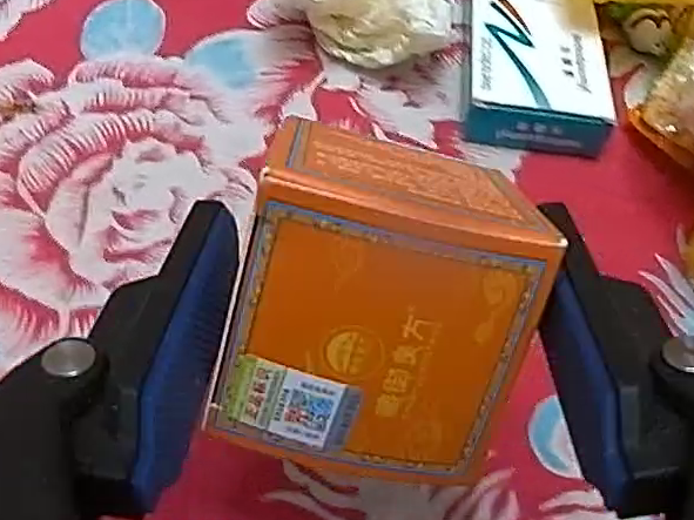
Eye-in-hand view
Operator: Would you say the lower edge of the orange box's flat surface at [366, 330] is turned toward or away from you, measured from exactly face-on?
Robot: away from me
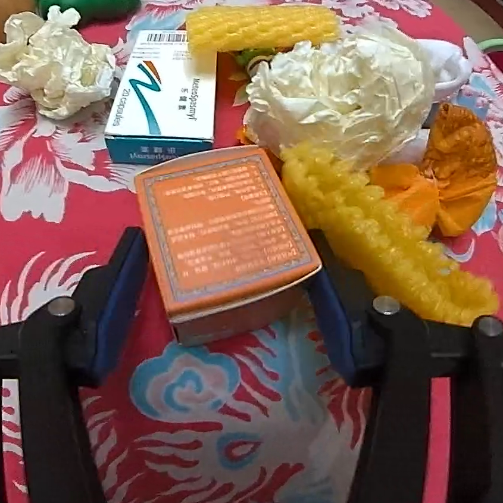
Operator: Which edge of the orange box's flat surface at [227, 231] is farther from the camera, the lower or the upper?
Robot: the upper edge
